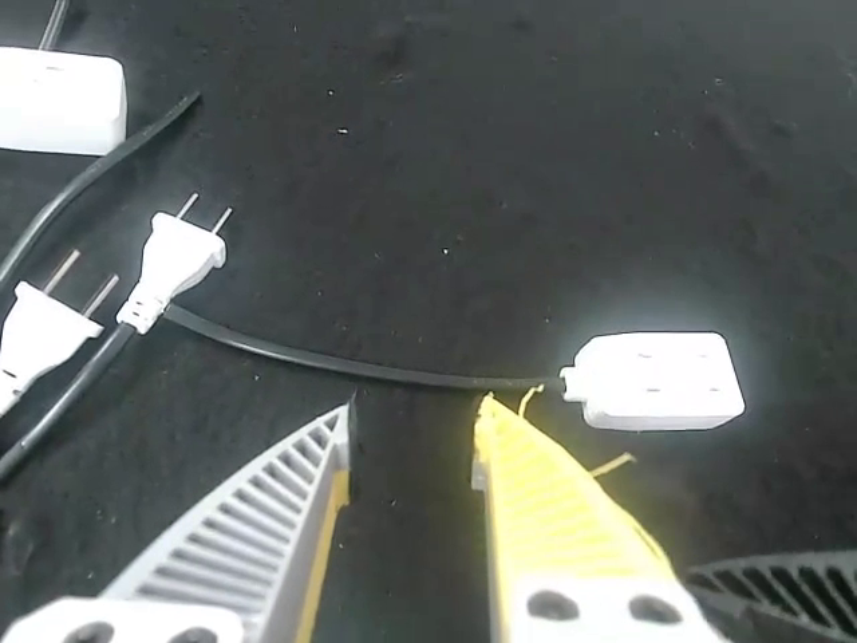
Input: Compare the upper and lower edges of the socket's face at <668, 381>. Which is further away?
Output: upper
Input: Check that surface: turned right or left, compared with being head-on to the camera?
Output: right
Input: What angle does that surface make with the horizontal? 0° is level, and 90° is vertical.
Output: 9 degrees
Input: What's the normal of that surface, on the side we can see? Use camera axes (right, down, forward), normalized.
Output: x=0.08, y=-0.37, z=-0.92
